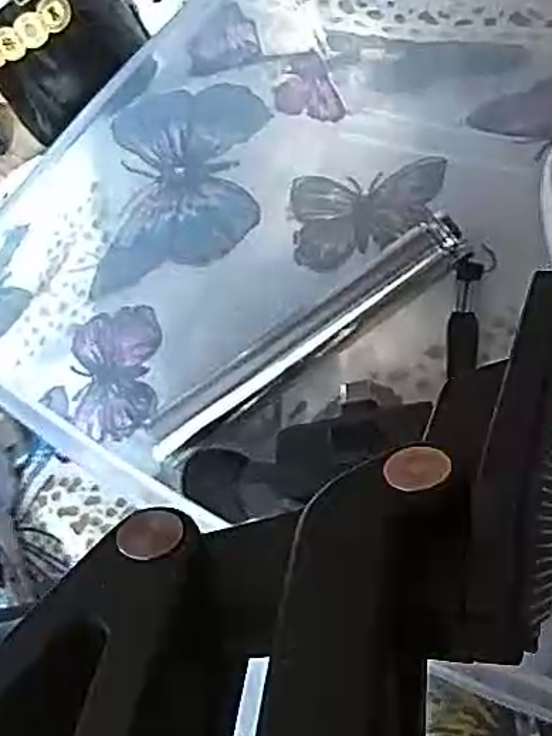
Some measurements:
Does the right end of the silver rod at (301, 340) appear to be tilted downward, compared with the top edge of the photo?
nope
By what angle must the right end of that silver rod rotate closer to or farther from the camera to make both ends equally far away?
turn it 13° farther from the camera
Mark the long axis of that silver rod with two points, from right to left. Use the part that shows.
(459, 230) and (146, 448)
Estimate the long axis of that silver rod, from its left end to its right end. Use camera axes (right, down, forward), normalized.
(0.79, -0.55, -0.26)
